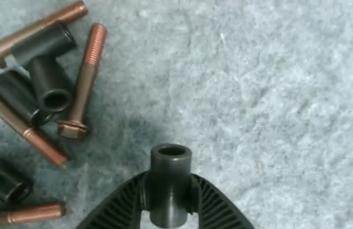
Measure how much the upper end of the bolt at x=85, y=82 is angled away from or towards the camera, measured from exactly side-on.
away by 17°
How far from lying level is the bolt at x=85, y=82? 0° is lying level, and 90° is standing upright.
4°
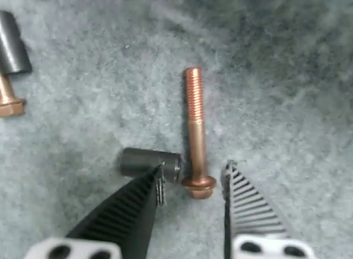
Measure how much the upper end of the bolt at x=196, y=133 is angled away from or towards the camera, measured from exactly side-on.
towards by 12°
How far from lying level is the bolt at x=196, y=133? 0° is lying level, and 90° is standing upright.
5°
